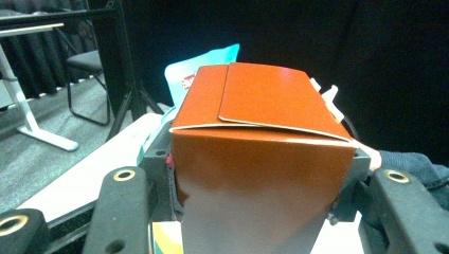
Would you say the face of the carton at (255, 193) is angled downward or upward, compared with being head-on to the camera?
Down.

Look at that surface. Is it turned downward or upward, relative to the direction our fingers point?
Down.

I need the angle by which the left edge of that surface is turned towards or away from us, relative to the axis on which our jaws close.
Away by 3 deg.

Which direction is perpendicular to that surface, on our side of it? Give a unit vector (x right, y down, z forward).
x=-0.05, y=0.49, z=-0.87

